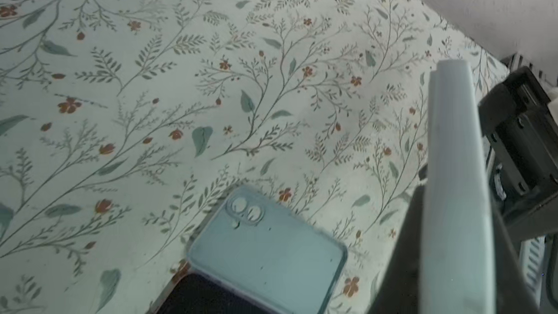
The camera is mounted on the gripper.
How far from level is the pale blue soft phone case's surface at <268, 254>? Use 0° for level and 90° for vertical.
0 deg.

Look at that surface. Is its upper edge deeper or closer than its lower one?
Deeper.

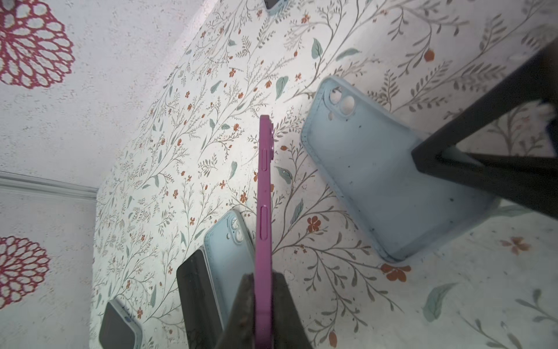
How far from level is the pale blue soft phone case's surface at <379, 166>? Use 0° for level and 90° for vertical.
8 deg.

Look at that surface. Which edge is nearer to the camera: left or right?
Right.

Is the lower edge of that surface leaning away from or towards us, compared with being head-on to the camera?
Towards.

